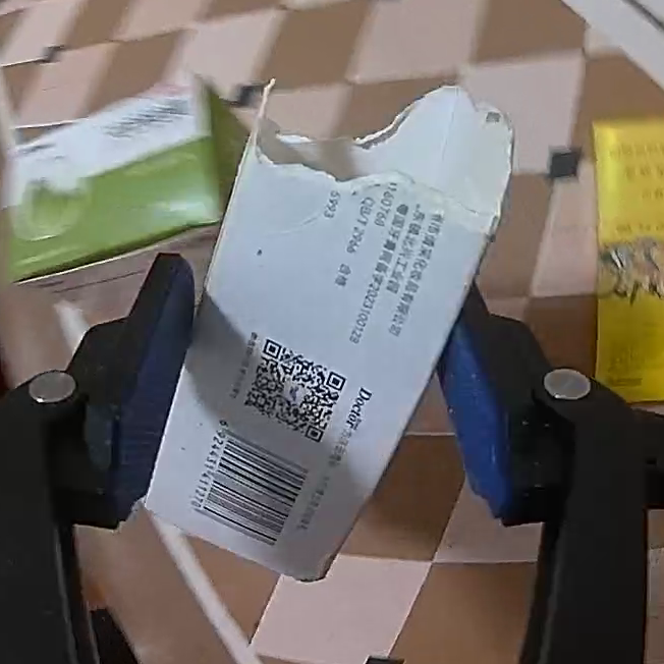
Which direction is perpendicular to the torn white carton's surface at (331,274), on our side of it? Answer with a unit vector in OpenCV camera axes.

[-0.27, 0.35, -0.90]

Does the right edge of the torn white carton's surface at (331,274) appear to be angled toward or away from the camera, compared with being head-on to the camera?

Toward the camera.

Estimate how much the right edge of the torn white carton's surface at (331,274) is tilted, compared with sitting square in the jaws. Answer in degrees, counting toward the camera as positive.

19

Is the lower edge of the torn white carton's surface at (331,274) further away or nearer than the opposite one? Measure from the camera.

Further away.

